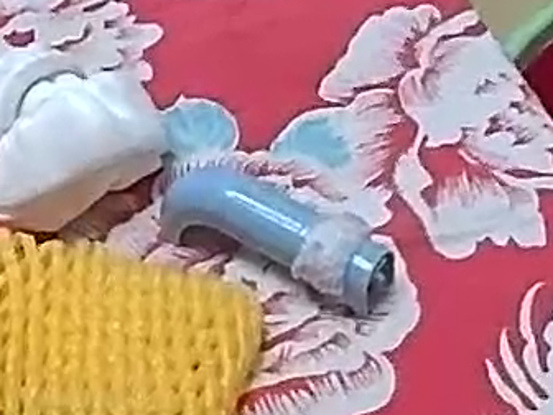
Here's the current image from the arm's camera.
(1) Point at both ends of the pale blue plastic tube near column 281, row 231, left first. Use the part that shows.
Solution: column 167, row 174 and column 395, row 287
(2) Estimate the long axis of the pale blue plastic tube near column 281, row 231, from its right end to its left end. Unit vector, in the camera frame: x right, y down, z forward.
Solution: x=-0.81, y=-0.40, z=0.43
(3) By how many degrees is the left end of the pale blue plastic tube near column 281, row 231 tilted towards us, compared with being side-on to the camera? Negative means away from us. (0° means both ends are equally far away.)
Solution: -25
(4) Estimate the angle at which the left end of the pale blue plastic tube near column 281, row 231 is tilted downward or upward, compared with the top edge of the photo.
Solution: 26 degrees up.
